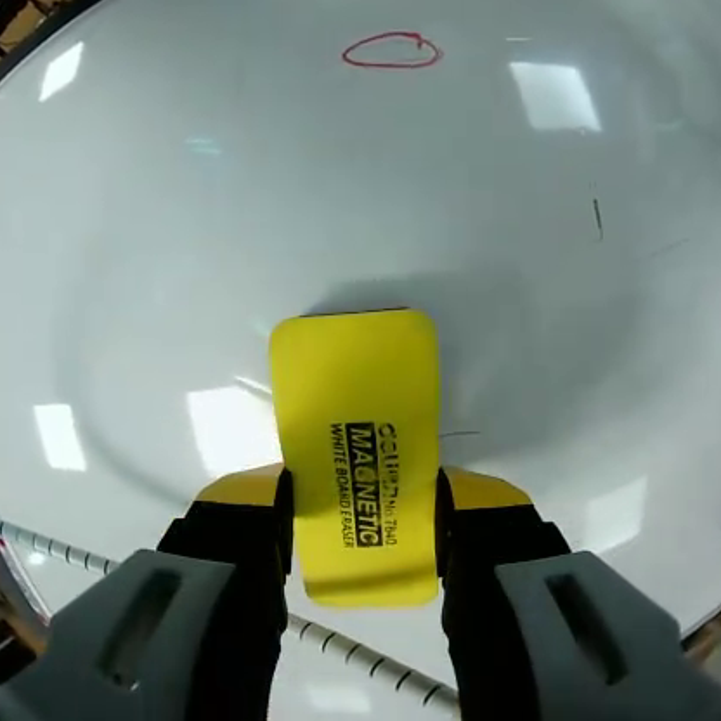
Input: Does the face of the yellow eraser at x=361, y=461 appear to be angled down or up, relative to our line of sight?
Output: Down.
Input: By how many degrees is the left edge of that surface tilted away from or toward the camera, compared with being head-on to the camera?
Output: 2° away.
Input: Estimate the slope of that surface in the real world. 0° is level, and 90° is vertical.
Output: 2°.
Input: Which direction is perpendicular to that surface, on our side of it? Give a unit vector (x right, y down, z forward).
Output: x=-0.04, y=0.12, z=-0.99
